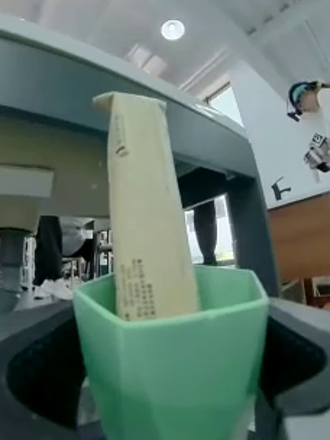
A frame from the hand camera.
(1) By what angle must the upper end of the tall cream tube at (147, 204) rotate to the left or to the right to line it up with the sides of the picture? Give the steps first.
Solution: Ends: upper (135, 91); lower (161, 318)
Result: Turn it 6° to the right
